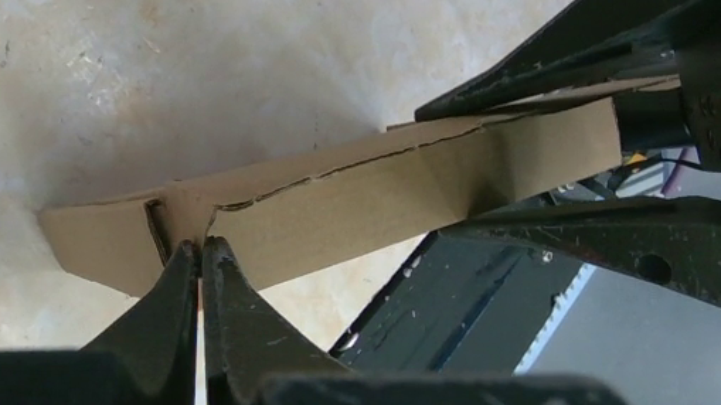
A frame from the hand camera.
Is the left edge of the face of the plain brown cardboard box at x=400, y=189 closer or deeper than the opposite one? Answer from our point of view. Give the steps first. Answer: Normal (right, down, forward): [0.63, 0.19, -0.75]
Result: Closer
